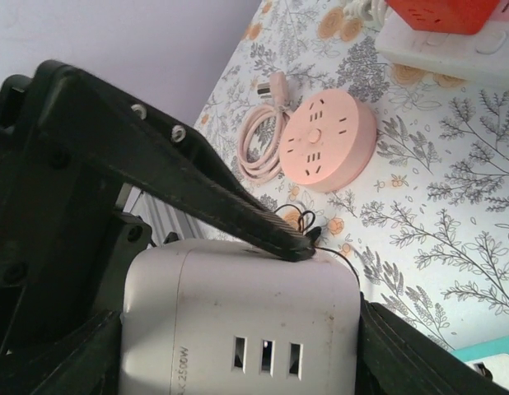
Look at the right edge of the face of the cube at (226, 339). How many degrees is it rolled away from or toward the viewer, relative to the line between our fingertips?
Toward by 4 deg
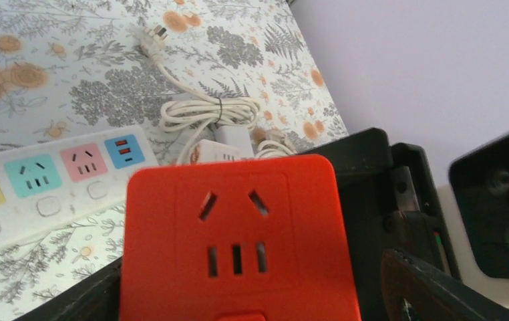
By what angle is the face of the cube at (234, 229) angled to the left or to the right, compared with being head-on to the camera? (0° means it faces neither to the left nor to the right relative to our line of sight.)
0 deg
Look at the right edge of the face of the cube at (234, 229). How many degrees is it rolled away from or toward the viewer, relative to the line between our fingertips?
Away by 7 deg
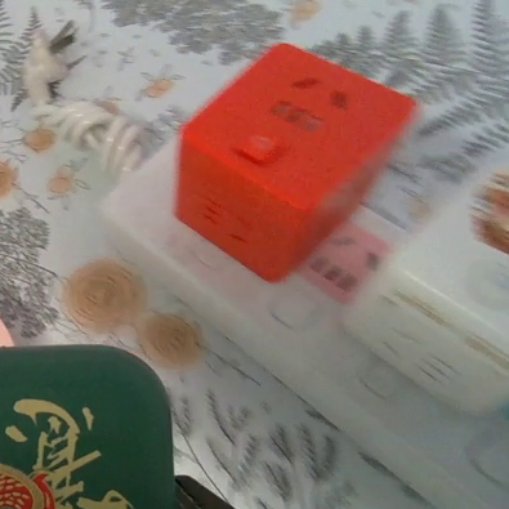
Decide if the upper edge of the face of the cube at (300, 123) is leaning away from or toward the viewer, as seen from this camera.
Away
